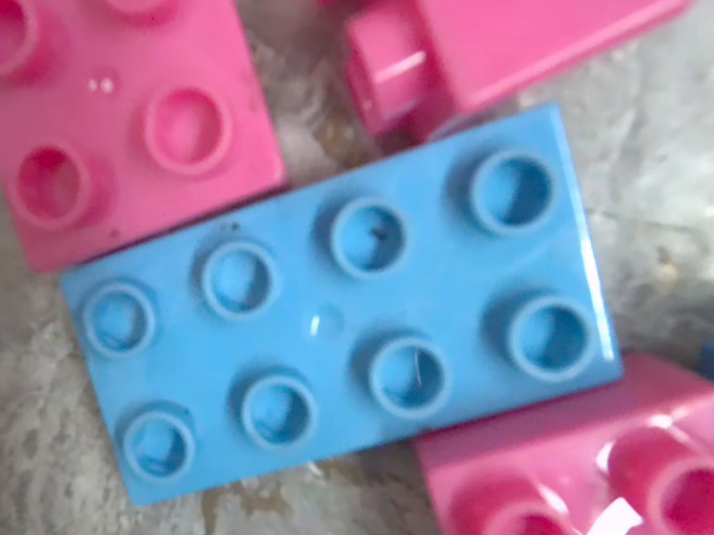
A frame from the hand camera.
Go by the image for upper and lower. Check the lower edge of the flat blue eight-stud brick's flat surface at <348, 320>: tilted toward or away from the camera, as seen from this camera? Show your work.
Normal (right, down, forward): [0.05, 0.10, -0.99]
Result: away from the camera
